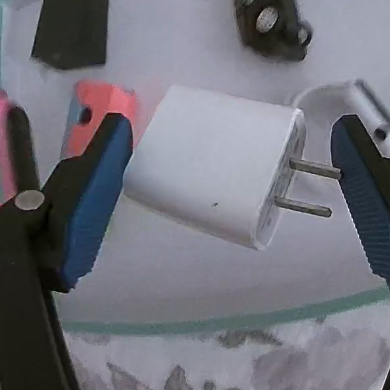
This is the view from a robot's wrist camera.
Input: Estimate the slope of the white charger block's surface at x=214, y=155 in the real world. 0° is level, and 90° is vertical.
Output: 9°
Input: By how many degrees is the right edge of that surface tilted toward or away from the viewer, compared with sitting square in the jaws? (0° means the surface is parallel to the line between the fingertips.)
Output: Toward the viewer by 15°
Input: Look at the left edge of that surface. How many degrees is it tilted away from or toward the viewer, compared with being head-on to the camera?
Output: Away from the viewer by 17°
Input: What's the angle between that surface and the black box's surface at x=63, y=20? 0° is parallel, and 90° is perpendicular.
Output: 6°
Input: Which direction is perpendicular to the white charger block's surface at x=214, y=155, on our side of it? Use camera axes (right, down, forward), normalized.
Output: [-0.32, -0.09, -0.94]
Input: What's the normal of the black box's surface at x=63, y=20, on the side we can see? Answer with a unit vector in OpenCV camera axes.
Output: [-0.38, 0.00, -0.93]
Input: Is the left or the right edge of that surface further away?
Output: The left edge
